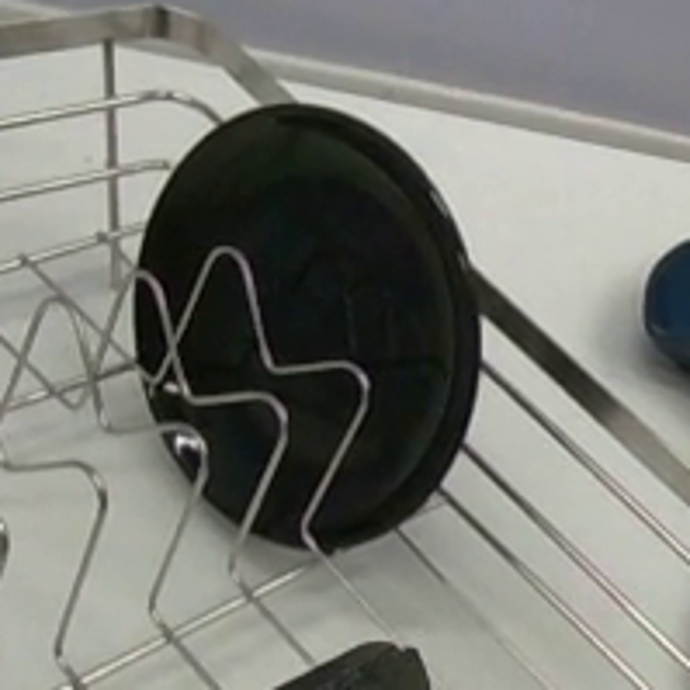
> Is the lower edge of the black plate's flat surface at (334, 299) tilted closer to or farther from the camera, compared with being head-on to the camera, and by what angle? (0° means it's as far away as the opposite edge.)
1 degree farther
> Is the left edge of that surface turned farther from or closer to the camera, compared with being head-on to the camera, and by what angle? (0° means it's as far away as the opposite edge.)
42 degrees farther
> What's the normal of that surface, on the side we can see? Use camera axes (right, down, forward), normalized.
x=-0.66, y=0.04, z=-0.75
